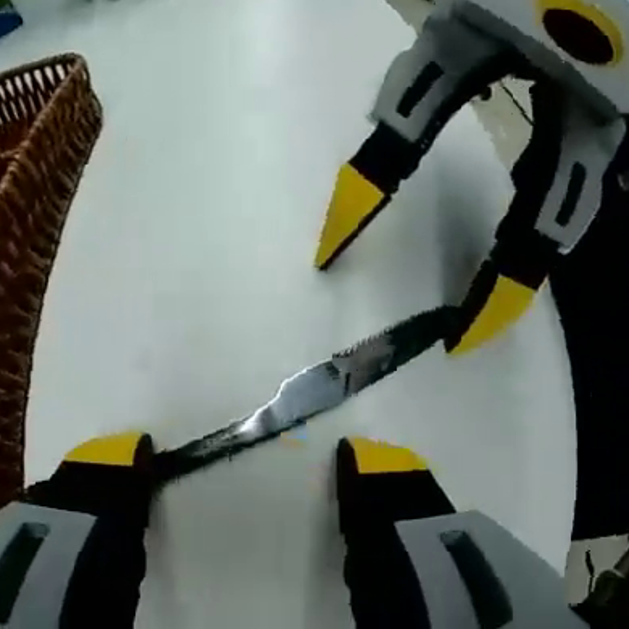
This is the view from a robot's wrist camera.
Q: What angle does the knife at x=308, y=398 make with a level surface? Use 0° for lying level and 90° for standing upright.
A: 0 degrees.
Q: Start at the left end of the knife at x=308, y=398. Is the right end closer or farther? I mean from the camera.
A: Farther.
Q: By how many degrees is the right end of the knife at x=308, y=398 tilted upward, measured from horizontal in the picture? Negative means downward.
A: 29
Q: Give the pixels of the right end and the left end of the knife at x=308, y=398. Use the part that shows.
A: x=453, y=303 and x=151, y=472
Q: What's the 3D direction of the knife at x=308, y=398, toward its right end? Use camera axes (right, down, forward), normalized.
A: x=0.84, y=-0.43, z=0.34
